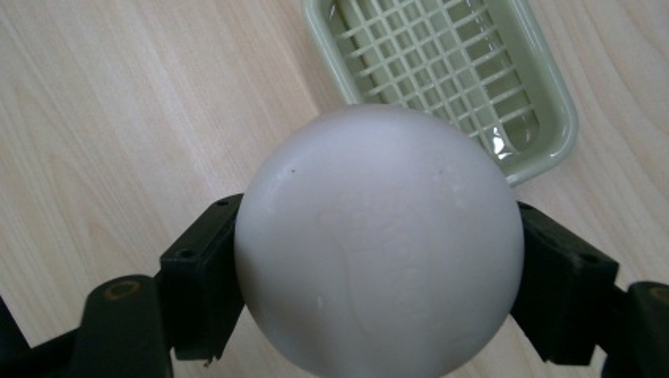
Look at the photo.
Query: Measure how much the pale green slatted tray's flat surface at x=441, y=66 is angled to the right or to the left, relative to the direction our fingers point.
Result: To the left by 7°.
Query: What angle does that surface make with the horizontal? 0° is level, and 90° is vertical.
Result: 6°.
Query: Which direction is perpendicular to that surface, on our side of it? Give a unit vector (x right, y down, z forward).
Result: (-0.12, 0.18, -0.98)
